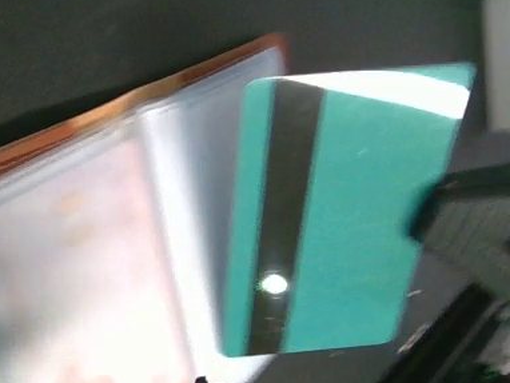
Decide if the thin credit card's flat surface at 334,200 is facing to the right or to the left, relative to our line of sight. right
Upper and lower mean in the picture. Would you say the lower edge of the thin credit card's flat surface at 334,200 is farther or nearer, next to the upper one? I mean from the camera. farther
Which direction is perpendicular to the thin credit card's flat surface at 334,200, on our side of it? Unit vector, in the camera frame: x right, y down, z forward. [0.27, 0.42, -0.87]
